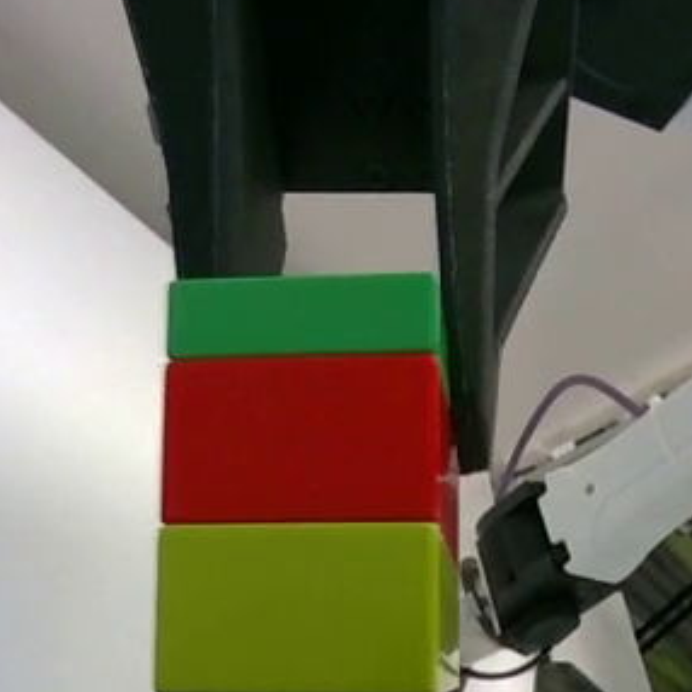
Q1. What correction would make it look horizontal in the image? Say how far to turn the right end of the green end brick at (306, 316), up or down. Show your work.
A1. Ends: right (443, 316); left (165, 318)
Result: 0 degrees

